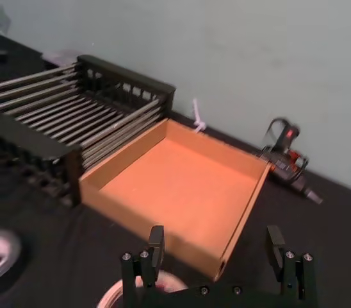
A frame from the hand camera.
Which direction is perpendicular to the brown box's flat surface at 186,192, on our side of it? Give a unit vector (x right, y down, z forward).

x=0.12, y=-0.79, z=-0.60

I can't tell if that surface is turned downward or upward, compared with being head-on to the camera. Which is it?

Up.

